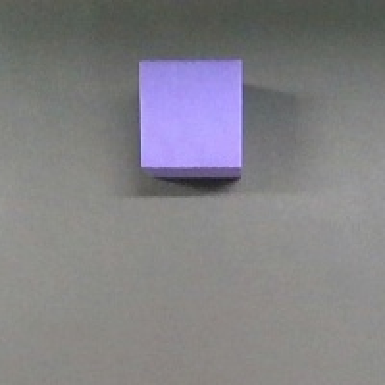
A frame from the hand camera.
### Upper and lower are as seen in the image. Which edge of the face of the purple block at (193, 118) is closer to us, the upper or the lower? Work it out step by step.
Normal (right, down, forward): x=-0.03, y=-0.10, z=-0.99
Result: Lower

